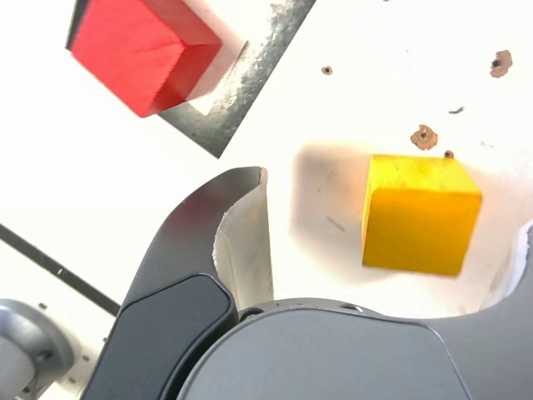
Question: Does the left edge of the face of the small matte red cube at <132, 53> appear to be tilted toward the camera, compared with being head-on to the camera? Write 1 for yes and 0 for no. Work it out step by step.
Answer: Normal (right, down, forward): [-0.24, 0.42, -0.87]
Result: 0

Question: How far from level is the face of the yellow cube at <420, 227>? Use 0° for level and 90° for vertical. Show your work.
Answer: Normal (right, down, forward): [-0.25, 0.44, -0.86]
Up: [-0.26, 0.43, -0.86]
Result: 1 degree

